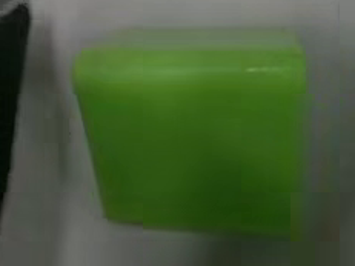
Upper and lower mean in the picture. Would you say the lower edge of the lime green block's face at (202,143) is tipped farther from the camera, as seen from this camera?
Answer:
Yes.
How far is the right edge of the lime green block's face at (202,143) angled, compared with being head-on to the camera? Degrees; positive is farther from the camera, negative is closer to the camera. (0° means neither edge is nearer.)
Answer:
-8
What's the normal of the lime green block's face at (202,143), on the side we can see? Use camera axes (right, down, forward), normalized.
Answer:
x=-0.14, y=0.56, z=-0.82
